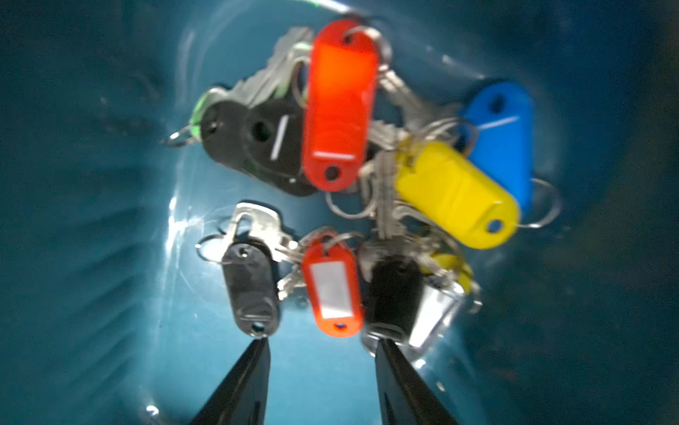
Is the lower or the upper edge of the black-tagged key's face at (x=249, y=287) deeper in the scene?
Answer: lower
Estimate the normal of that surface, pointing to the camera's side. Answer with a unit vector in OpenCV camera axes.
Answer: [0.03, 0.26, -0.96]
